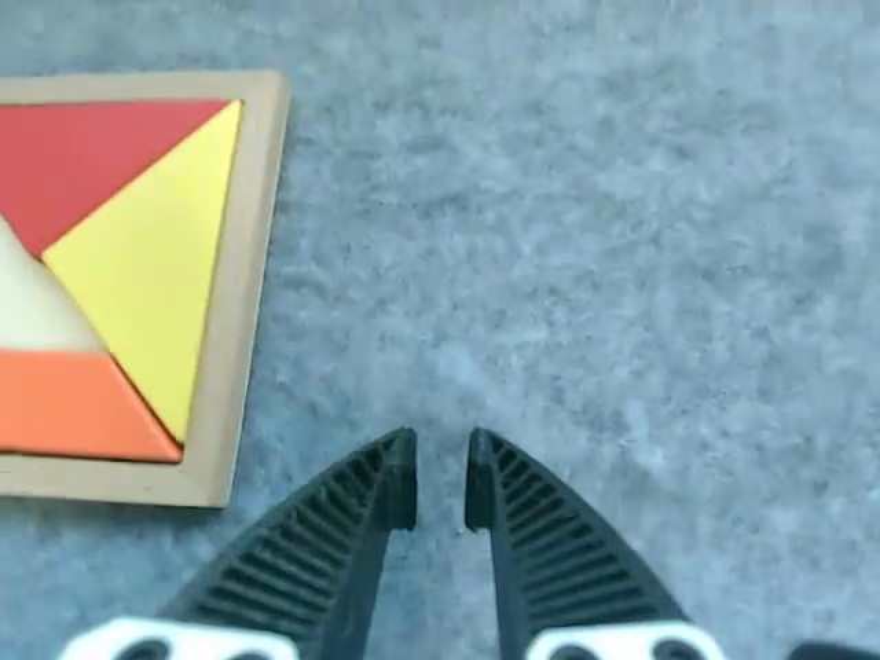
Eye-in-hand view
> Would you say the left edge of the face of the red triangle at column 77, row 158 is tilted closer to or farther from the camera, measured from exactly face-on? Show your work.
Normal (right, down, forward): x=-0.12, y=-0.30, z=-0.95
Result: Farther.
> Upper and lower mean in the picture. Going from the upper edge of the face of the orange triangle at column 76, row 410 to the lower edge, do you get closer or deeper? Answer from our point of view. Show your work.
Normal (right, down, forward): x=-0.11, y=-0.28, z=-0.95
Result: Closer.
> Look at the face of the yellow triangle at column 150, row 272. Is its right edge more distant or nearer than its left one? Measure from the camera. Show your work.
Normal (right, down, forward): x=-0.10, y=-0.30, z=-0.95
Result: Nearer.
